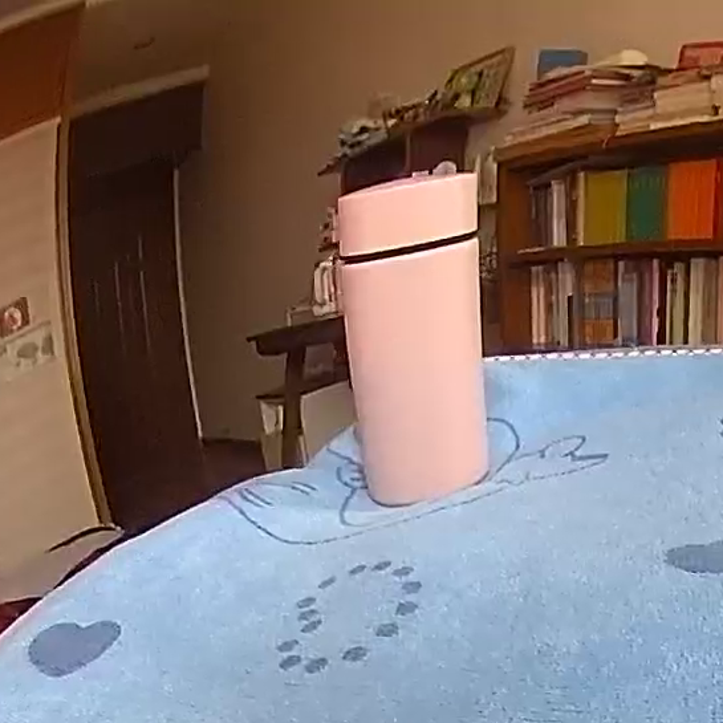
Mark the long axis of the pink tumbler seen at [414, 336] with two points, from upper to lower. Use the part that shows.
[405, 178] and [435, 497]
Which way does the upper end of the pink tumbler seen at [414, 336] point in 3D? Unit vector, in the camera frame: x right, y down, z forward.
[-0.20, -0.95, -0.26]
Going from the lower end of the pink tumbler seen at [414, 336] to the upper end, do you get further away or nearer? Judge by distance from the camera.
Nearer
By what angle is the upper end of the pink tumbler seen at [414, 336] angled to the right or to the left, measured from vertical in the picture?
To the left by 5 deg
